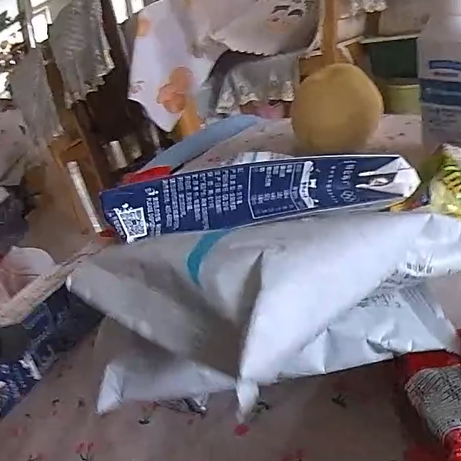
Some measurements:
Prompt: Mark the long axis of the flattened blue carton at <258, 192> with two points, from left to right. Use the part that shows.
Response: <102, 224> and <419, 179>

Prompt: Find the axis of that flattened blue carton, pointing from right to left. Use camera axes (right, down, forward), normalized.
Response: (-0.99, 0.13, -0.06)

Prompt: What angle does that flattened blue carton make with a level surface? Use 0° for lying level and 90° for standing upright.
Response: 16 degrees

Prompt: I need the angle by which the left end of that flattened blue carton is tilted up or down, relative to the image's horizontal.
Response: Down by 8 degrees

